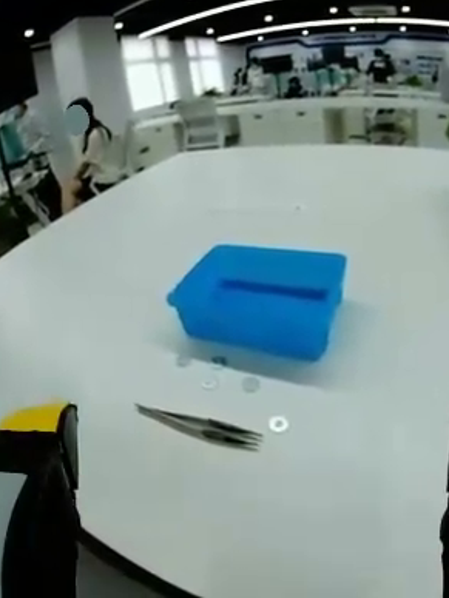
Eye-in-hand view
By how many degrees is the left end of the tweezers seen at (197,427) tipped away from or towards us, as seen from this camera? 26° away from us
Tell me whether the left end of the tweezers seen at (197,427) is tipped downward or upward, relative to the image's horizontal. Upward
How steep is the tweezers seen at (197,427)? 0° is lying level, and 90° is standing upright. 0°
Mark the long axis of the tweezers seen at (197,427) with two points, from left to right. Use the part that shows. (135,407) and (260,442)
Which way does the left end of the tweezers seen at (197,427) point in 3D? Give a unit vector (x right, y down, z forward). [-0.91, -0.09, 0.41]
